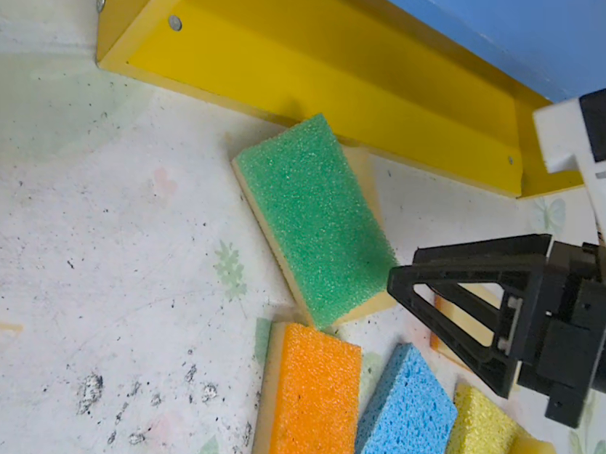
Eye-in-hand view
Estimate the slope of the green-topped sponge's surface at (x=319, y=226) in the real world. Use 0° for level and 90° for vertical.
22°

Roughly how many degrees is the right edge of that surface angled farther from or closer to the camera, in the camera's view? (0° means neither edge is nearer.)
24° farther

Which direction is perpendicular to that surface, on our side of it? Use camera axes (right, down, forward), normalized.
[0.37, -0.11, -0.92]

